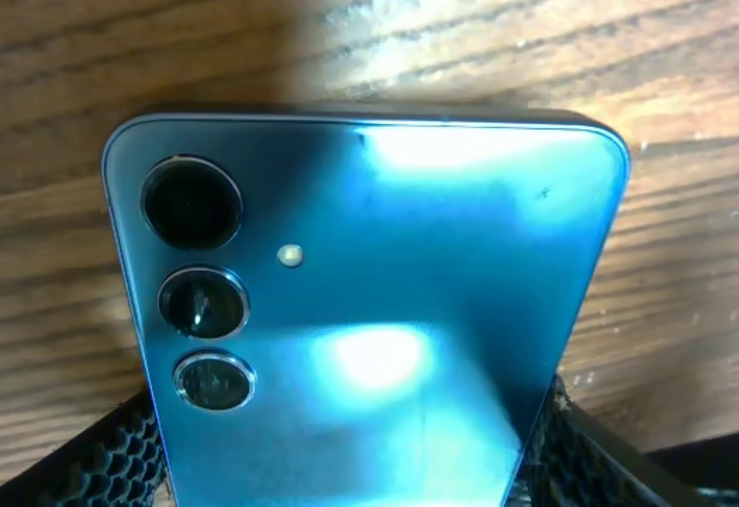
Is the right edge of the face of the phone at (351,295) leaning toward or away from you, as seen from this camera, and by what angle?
Away from me by 6°.
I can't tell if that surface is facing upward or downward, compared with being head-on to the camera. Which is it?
Downward.
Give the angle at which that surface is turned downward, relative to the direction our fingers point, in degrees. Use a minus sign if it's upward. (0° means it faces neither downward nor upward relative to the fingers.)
2
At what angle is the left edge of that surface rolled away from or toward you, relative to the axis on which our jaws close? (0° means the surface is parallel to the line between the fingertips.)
Toward me by 3°.
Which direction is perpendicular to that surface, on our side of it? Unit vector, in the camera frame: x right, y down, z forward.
[0.13, 0.46, -0.88]
